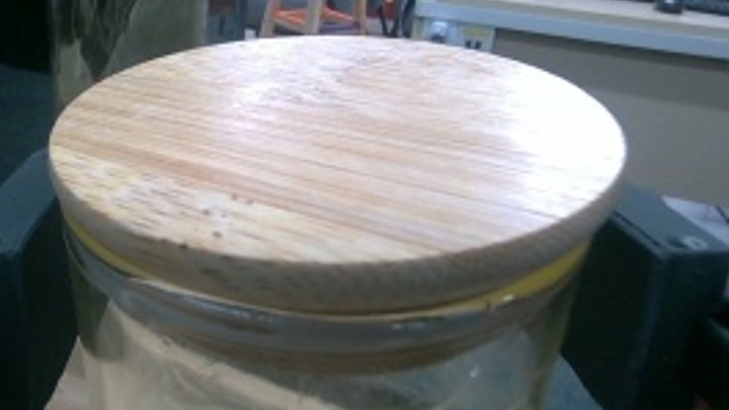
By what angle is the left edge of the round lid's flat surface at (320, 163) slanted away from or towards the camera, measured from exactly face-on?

4° towards

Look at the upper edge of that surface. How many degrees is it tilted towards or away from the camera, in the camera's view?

60° away

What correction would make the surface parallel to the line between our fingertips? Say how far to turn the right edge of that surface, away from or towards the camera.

turn it 2° away from the camera

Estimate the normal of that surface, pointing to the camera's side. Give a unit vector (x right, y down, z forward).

x=0.07, y=-0.83, z=-0.55

